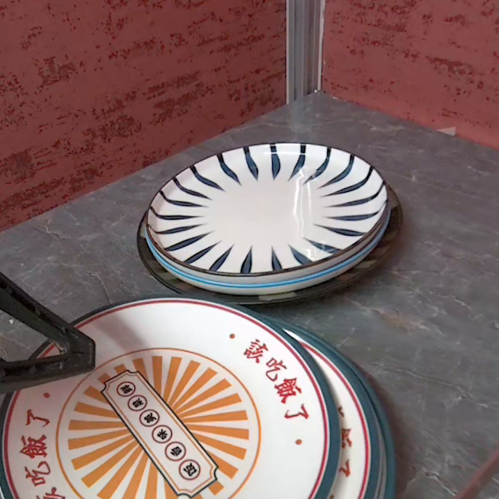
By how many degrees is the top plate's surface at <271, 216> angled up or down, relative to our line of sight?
59 degrees up

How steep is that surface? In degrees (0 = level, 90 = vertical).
1 degree

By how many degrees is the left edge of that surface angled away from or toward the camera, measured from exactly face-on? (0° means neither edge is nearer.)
6 degrees away

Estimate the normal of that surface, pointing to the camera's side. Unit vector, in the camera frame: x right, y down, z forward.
[-0.08, -0.82, -0.56]

